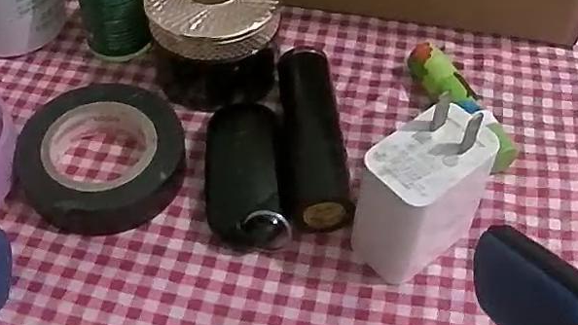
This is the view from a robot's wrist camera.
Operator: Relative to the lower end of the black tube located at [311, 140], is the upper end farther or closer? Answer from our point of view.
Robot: farther
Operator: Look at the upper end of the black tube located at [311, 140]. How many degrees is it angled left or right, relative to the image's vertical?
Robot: left by 7 degrees
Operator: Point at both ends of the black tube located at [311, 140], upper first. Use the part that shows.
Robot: [299, 49] and [323, 232]
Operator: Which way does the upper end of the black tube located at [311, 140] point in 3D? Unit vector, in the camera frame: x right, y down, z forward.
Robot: x=-0.09, y=-0.82, z=0.57
